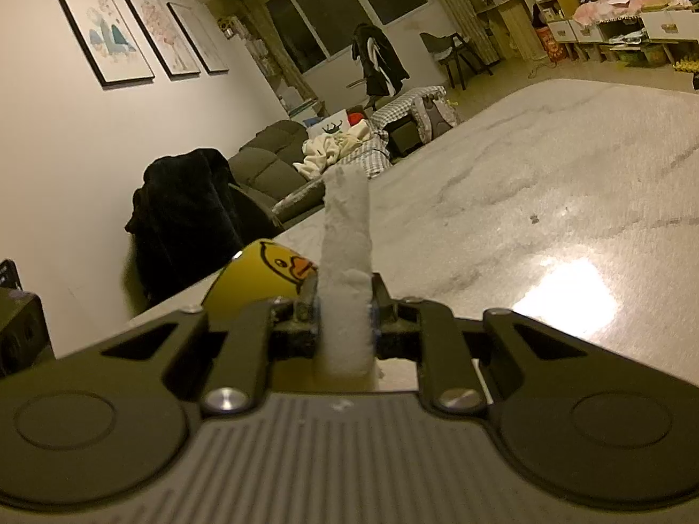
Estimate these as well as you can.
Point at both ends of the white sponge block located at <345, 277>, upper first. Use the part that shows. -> <348, 164> and <342, 390>
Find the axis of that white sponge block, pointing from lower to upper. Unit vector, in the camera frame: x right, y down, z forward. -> (0.01, -0.78, 0.62)
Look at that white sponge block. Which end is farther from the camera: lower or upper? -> upper
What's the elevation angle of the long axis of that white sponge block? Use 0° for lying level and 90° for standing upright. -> 19 degrees
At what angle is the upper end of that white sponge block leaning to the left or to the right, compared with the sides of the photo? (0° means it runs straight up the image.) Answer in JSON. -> {"direction": "right", "degrees": 1}
